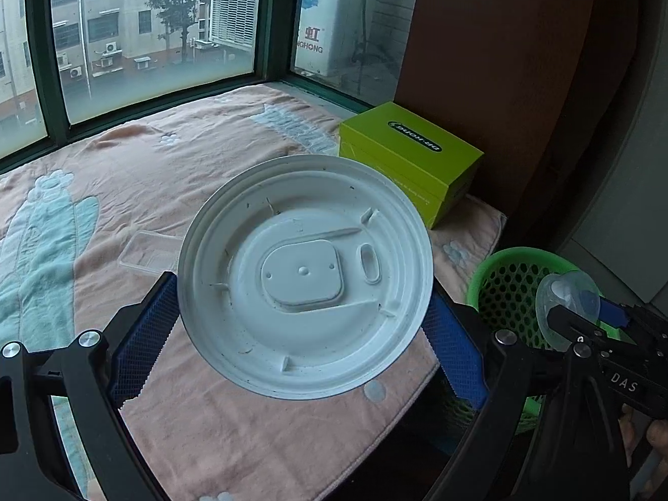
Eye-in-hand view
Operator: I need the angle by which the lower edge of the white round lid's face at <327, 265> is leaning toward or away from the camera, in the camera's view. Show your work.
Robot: Normal (right, down, forward): x=-0.02, y=-0.35, z=-0.94
Result: 18 degrees toward
